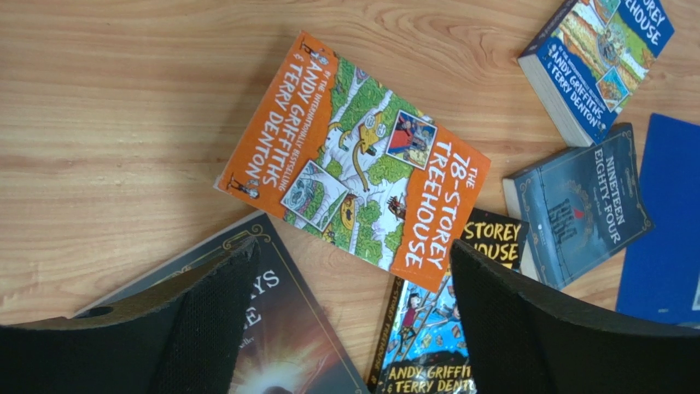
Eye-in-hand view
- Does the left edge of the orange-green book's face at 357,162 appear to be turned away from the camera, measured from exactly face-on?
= No.
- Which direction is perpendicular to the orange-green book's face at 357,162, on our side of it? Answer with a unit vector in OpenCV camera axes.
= (0.37, 0.01, -0.93)
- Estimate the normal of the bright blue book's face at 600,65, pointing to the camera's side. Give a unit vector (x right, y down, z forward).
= (0.36, 0.07, -0.93)
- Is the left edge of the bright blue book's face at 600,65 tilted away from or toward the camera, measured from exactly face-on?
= Toward the camera.
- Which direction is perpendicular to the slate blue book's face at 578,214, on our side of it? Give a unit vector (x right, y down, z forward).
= (0.36, 0.04, -0.93)
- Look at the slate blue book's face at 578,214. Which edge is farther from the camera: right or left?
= The right edge.
